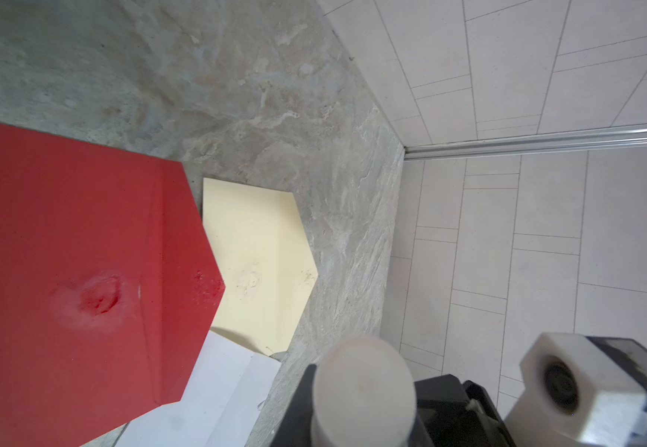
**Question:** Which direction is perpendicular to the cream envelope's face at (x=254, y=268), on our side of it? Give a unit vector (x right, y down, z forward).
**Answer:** (0.80, 0.07, -0.60)

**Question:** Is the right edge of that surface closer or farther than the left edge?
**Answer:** farther

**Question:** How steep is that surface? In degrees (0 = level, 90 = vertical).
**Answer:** 1°

